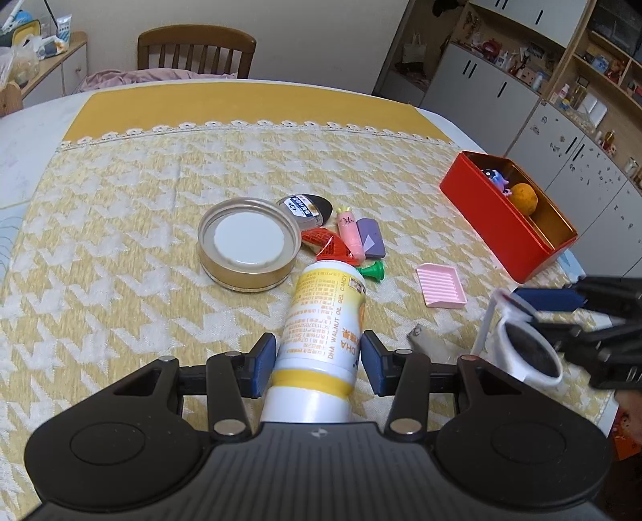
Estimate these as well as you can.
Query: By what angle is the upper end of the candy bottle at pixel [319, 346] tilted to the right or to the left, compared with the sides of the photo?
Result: To the right by 10 degrees.
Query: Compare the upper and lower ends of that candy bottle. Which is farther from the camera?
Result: The upper end.
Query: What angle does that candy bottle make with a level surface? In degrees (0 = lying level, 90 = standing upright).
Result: 1 degree.
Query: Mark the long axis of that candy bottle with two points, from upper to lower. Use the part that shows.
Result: [334, 259] and [304, 431]
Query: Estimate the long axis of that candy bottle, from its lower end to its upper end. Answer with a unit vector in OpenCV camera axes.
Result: [0.15, -0.73, 0.67]
